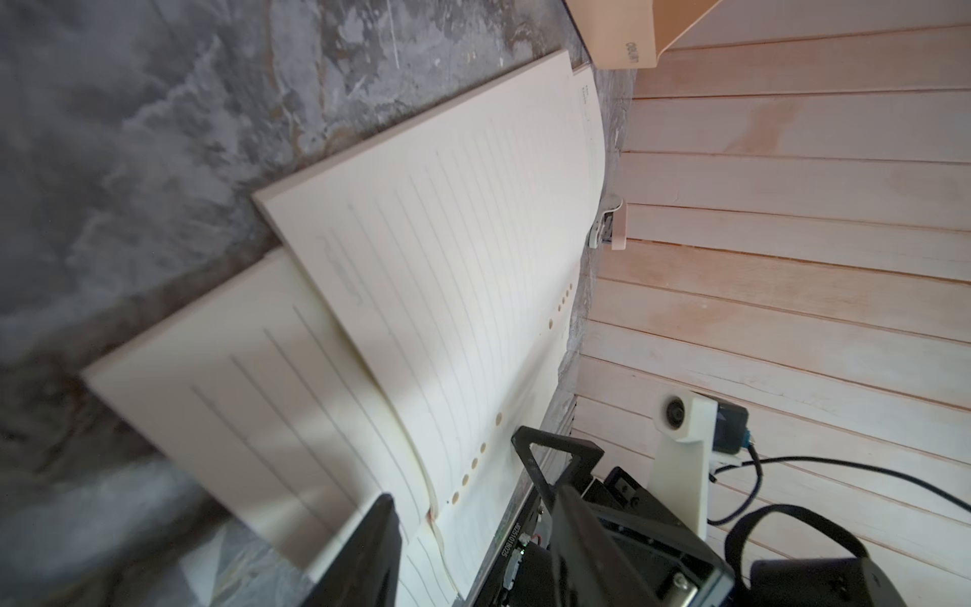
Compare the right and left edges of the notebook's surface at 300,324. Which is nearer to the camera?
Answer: left
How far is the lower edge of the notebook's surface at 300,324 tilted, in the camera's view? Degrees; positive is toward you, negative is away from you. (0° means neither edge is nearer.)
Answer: -11
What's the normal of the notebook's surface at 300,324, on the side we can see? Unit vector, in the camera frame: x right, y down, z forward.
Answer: x=0.84, y=0.13, z=-0.53
